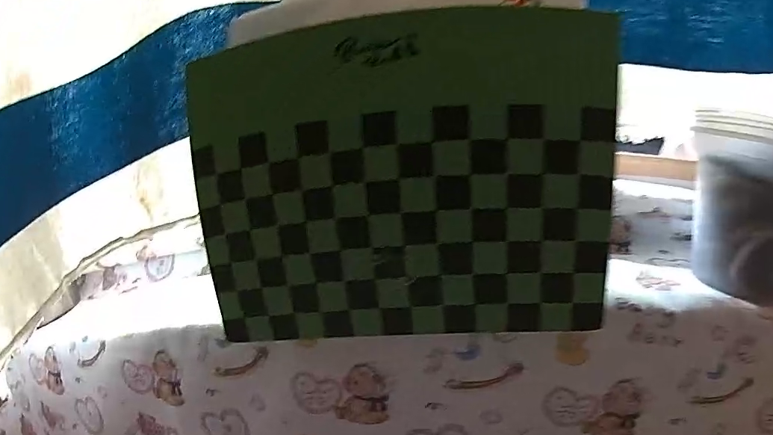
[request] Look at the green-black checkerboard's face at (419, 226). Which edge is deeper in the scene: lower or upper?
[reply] The lower edge.
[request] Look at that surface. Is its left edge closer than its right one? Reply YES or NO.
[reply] NO
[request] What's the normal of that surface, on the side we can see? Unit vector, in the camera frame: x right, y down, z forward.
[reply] x=-0.21, y=0.23, z=-0.95
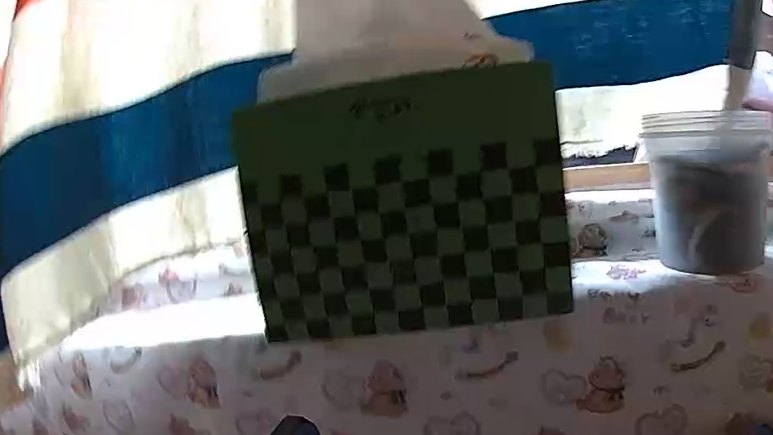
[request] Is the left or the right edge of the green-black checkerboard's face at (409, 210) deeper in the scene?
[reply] The left edge.
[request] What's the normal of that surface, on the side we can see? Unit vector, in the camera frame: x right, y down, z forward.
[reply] x=-0.18, y=0.16, z=-0.97
